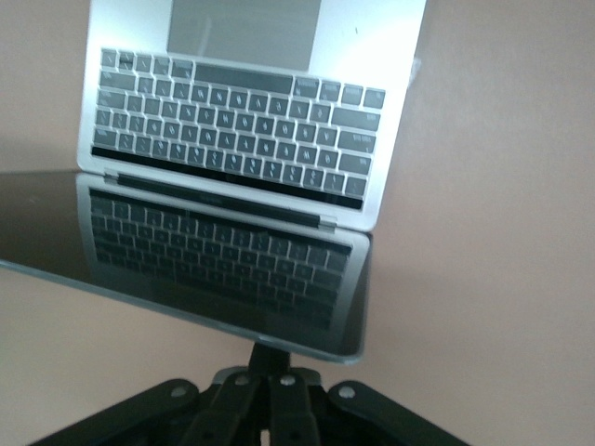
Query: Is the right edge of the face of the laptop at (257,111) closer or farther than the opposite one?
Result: closer
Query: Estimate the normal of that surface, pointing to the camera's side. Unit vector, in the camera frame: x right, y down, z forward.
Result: x=-0.20, y=0.10, z=-0.97
